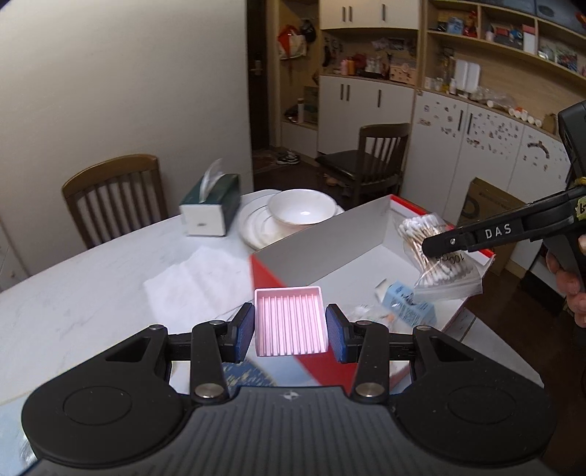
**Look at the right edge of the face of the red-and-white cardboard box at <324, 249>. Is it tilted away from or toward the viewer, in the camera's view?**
Away

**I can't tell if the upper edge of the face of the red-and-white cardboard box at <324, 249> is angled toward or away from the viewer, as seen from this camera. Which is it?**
Toward

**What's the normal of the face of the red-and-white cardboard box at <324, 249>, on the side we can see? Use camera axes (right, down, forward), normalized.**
x=0.60, y=0.45, z=-0.67

